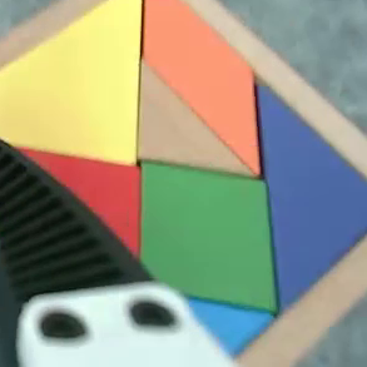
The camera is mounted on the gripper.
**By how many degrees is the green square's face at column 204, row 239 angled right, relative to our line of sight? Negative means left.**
22

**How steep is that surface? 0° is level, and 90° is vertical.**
2 degrees.

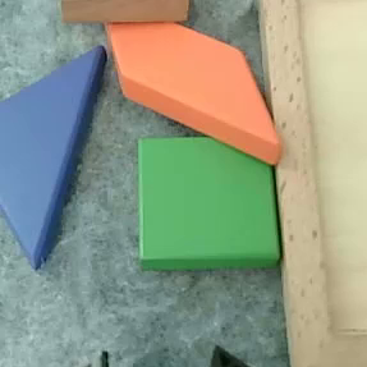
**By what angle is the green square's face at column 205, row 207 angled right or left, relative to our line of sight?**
Right by 3 degrees.

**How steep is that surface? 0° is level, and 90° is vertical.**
4 degrees.

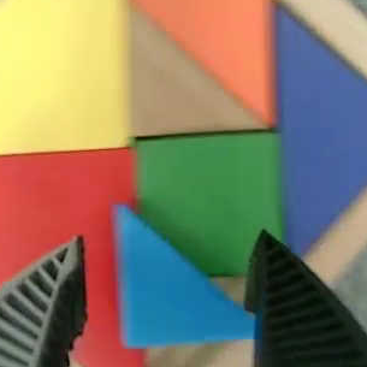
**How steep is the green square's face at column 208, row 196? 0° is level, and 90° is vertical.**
3 degrees.

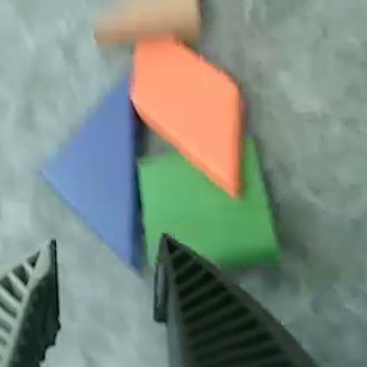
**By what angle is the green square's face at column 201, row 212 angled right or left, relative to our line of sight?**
Left by 8 degrees.

